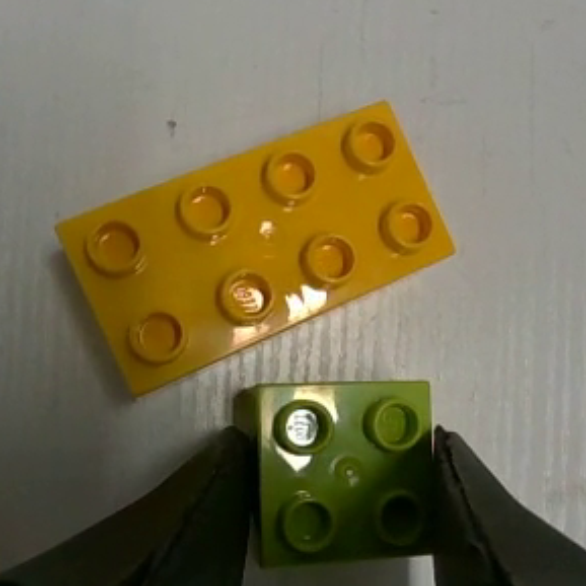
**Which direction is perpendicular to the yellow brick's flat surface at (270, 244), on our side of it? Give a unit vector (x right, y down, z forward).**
(0.17, -0.16, -0.97)

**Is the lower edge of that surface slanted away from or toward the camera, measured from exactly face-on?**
toward

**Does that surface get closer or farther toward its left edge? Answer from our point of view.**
closer

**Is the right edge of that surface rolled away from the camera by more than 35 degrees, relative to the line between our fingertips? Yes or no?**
no

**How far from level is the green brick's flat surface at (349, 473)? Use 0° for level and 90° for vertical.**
3 degrees

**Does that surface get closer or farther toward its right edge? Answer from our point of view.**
farther

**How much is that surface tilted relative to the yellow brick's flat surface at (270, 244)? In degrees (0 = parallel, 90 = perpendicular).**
3 degrees

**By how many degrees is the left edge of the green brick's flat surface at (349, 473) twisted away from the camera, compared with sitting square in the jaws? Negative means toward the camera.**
-18

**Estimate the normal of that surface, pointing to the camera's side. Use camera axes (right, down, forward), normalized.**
(0.22, -0.14, -0.97)

